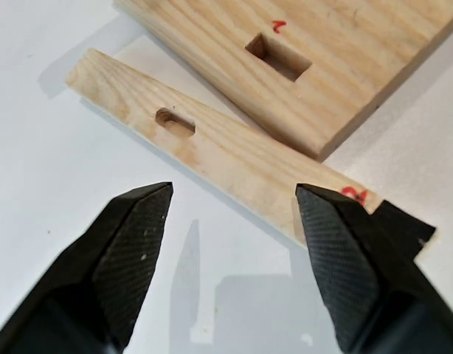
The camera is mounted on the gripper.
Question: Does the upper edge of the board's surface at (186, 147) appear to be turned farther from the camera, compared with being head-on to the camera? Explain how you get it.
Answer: Normal (right, down, forward): x=-0.30, y=-0.23, z=-0.93
Result: yes

